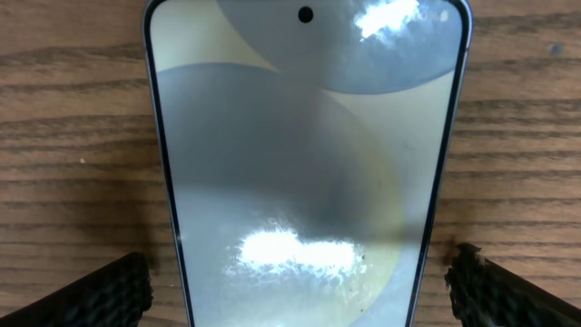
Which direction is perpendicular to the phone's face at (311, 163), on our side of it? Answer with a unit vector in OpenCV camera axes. (-0.04, 0.34, -0.94)
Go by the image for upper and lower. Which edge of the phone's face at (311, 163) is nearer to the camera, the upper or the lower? the upper edge
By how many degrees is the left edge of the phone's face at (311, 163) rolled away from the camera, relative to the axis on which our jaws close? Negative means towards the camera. 2
